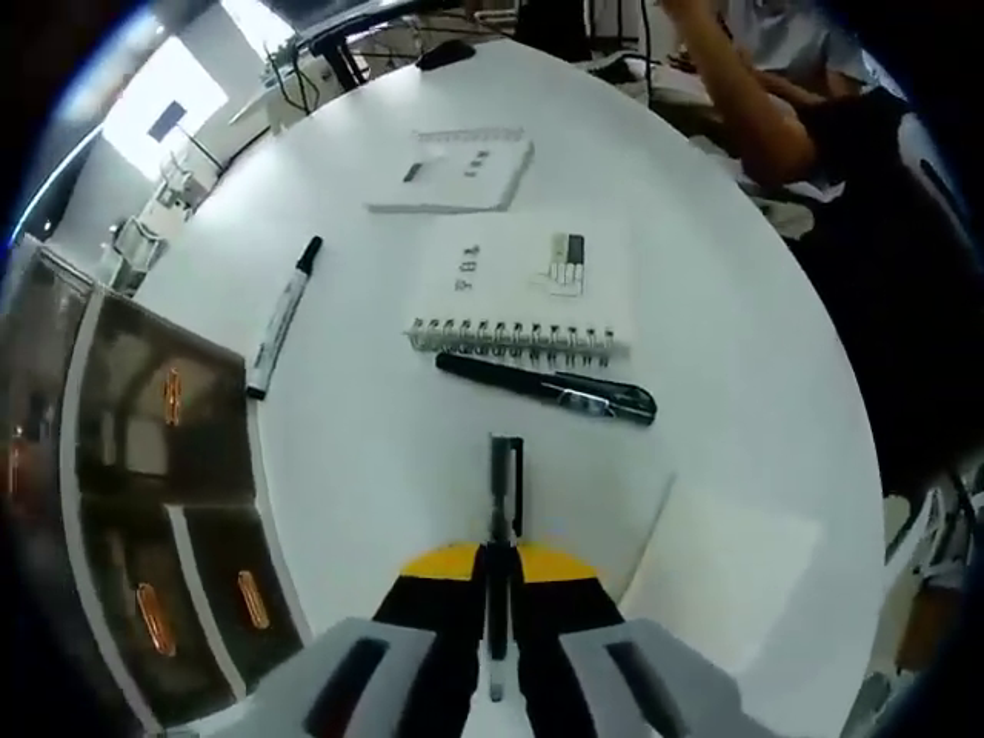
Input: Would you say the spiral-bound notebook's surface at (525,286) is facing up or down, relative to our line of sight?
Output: Up
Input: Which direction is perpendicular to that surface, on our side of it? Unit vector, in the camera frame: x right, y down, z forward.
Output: (-0.20, -0.31, -0.93)
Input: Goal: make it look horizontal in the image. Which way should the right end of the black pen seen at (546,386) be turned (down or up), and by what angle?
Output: Turn it up by 12 degrees
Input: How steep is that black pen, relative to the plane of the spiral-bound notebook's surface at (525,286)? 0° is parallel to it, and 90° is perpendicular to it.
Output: 1 degree
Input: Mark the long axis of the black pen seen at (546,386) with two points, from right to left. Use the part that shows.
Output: (656,411) and (435,362)
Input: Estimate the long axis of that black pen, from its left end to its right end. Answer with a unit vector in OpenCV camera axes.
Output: (0.95, 0.20, -0.26)
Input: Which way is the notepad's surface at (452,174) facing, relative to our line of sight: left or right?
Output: Left
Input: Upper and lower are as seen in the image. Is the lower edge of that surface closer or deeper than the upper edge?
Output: Closer
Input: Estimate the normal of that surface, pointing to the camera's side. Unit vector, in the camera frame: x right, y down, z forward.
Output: (-0.20, -0.28, -0.94)
